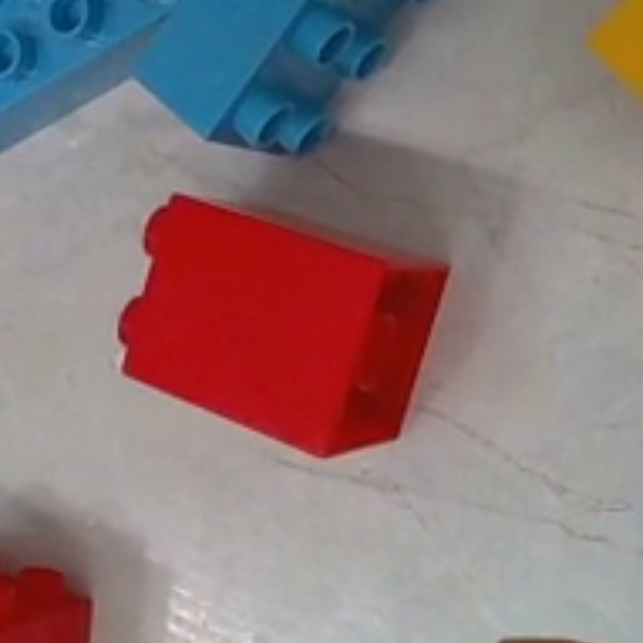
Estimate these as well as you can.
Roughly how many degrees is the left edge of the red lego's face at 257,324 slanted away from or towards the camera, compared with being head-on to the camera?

26° away.

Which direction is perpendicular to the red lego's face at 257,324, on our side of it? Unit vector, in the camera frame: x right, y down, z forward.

(-0.40, 0.01, -0.92)

